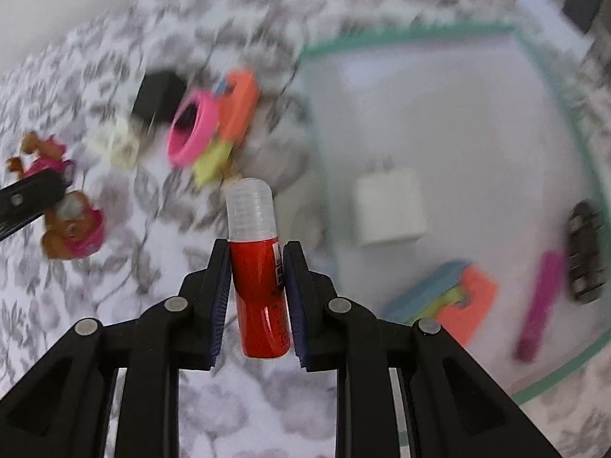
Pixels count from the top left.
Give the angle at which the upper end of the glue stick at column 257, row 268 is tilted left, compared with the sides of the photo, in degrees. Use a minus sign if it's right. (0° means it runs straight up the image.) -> 6
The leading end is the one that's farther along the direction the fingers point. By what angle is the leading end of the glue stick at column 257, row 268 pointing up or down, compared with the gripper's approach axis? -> Up by 62 deg.
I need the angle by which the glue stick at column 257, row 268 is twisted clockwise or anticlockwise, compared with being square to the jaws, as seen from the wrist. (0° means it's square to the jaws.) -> Anticlockwise by 7 deg.
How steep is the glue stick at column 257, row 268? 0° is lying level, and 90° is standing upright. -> 13 deg.
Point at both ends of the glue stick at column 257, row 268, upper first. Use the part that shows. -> column 247, row 178 and column 267, row 358
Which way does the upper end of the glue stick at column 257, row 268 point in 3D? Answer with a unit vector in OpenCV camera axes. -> x=-0.13, y=-0.99, z=0.02
